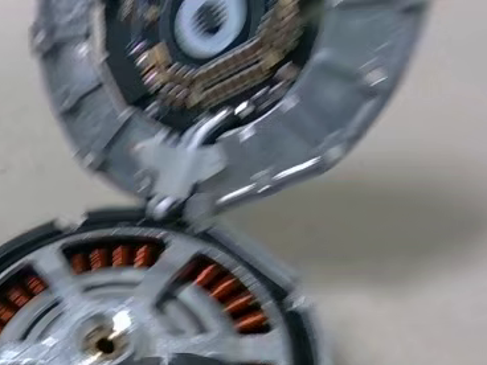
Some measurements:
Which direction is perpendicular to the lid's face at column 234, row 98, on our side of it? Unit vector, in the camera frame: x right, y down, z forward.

[-0.08, -0.01, -1.00]

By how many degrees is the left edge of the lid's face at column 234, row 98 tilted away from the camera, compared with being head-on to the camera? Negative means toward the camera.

6

